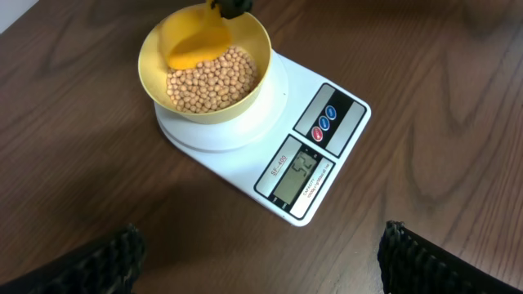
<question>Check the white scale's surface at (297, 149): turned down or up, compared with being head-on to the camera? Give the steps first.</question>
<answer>Normal (right, down, forward): [0.03, -0.30, -0.95]
Result: Up.</answer>
